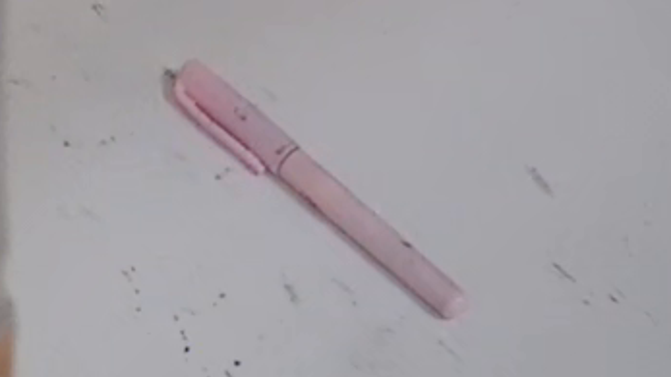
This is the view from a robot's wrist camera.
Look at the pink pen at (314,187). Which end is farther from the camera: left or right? Left.
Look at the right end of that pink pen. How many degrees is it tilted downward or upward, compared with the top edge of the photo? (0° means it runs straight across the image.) 39° down.
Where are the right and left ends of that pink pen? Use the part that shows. (461,308) and (174,72)
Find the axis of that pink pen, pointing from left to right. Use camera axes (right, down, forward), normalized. [0.73, 0.58, -0.37]
